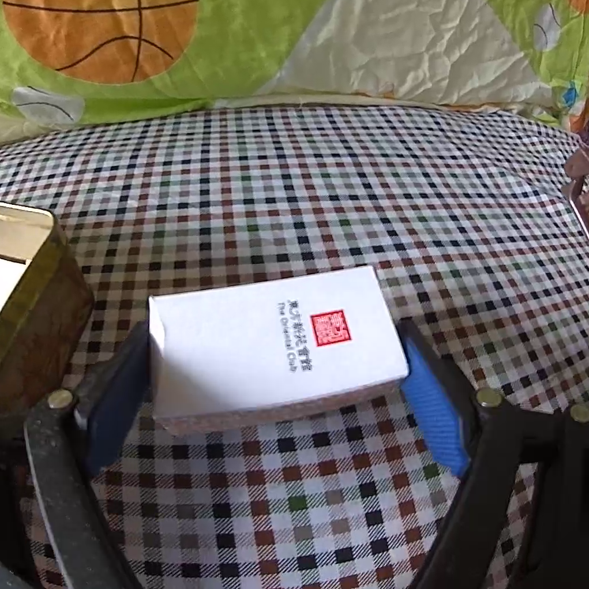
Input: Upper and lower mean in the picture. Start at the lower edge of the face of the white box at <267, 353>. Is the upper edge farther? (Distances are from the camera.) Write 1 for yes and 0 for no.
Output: 1
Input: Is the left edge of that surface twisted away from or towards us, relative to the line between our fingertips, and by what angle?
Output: away by 2°
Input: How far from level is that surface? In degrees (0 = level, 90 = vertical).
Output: 9°
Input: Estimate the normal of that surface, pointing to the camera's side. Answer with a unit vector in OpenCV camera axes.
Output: [0.04, -0.46, -0.89]
